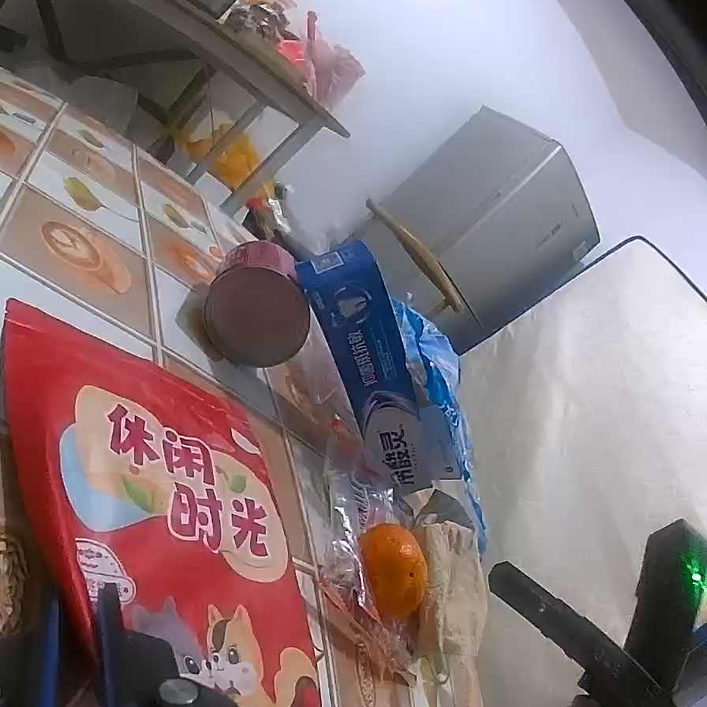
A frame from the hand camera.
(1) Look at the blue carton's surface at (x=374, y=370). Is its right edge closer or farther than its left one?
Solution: farther
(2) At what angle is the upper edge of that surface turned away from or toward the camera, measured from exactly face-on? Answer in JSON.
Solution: {"direction": "toward", "degrees": 37}
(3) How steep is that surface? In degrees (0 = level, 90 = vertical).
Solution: 87°
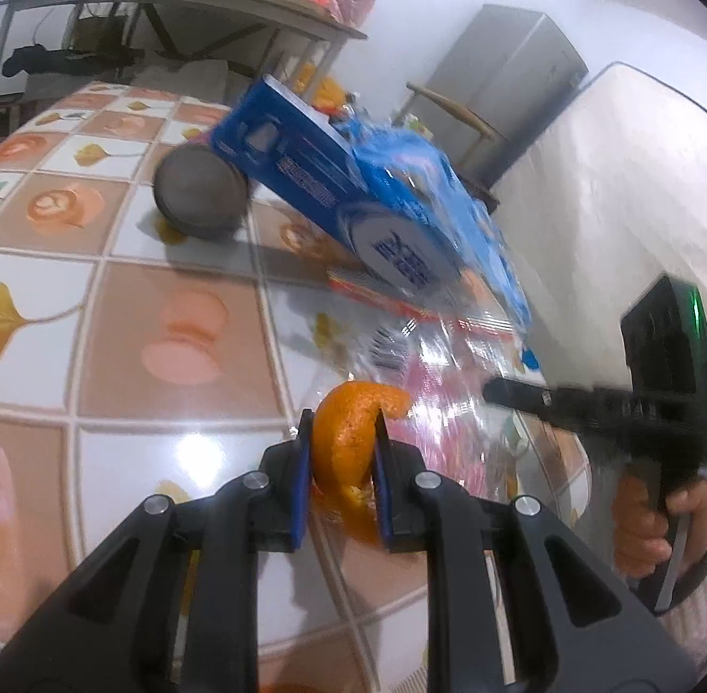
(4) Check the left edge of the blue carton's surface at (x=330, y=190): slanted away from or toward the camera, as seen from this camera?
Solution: toward
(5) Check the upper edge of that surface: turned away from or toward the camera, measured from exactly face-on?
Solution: toward
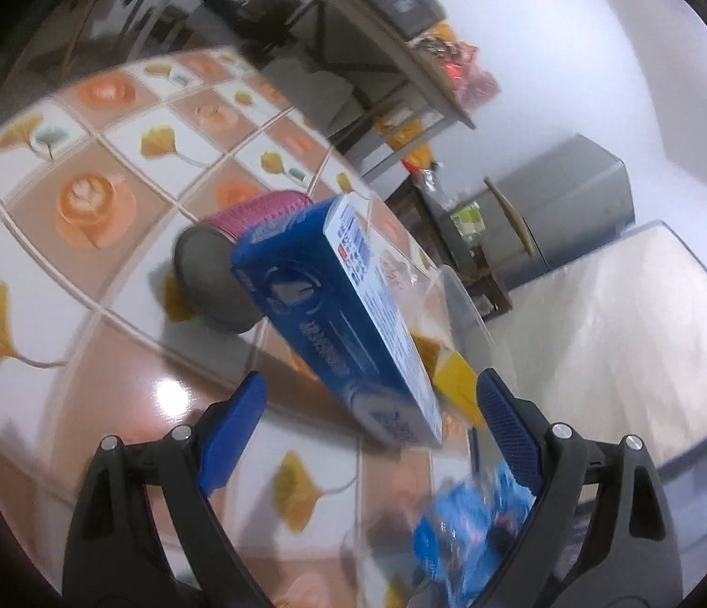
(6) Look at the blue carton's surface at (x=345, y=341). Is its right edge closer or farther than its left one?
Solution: closer
